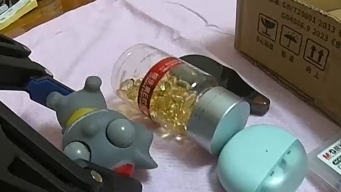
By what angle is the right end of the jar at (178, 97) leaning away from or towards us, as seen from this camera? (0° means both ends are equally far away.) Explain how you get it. Ends: right (237, 137); left (117, 59)
Axis, left to right (right, down, forward): [0.72, 0.48, -0.51]
Result: Towards by 31 deg.
